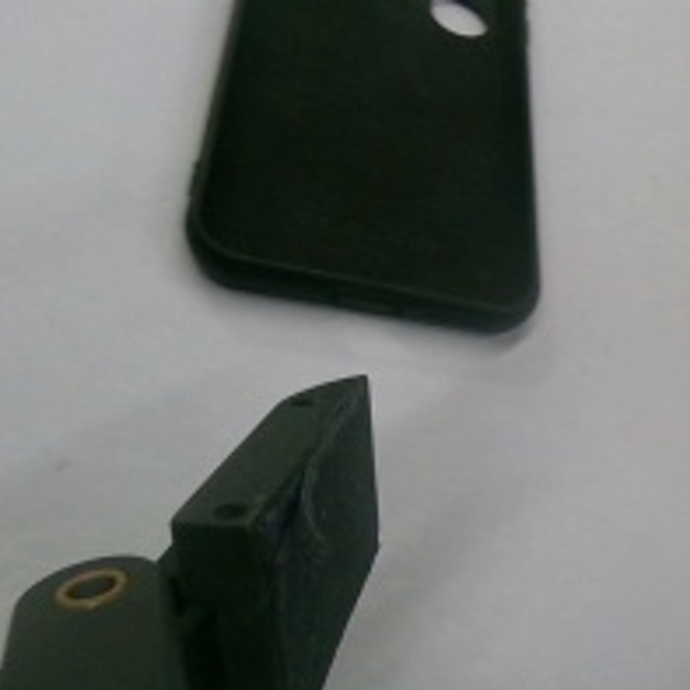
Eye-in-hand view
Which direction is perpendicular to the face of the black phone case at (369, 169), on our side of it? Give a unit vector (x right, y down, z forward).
x=0.14, y=-0.55, z=-0.82

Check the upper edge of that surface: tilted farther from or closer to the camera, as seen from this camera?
Farther

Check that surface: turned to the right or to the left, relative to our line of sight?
Right

